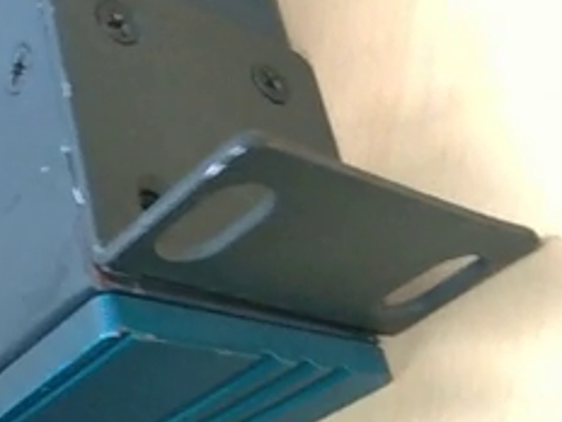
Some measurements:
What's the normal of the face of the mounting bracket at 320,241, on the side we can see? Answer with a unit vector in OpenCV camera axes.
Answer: (0.29, 0.80, -0.53)
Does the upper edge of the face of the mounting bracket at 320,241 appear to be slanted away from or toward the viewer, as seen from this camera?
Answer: toward
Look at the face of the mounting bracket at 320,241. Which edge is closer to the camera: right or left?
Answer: the left edge
